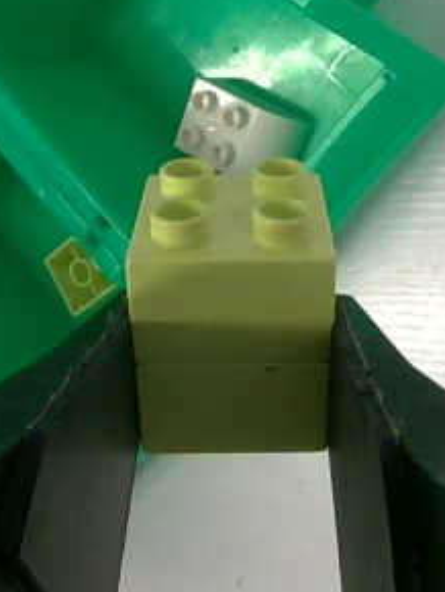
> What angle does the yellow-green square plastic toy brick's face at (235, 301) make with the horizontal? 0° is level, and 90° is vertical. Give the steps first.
Normal (right, down, forward): (-0.03, 0.54, -0.84)
Up: (-0.54, 0.24, -0.80)
Result: 35 degrees.
